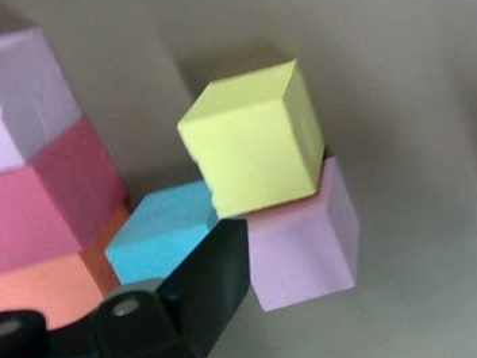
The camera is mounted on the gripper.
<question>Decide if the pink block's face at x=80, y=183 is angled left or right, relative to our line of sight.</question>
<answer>Right.</answer>
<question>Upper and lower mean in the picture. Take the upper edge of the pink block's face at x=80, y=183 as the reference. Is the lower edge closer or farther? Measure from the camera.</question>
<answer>Closer.</answer>
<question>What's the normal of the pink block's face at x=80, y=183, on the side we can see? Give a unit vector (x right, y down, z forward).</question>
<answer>[0.90, -0.23, -0.38]</answer>
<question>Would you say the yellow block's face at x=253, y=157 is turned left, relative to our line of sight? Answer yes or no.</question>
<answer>Yes.</answer>
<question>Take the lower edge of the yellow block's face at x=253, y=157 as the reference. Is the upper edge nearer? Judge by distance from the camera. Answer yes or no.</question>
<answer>Yes.</answer>
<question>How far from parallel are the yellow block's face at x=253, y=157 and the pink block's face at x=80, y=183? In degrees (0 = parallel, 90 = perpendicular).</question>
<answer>90°.</answer>
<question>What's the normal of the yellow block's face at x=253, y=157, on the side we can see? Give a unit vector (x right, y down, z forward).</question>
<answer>[-0.21, 0.53, -0.82]</answer>
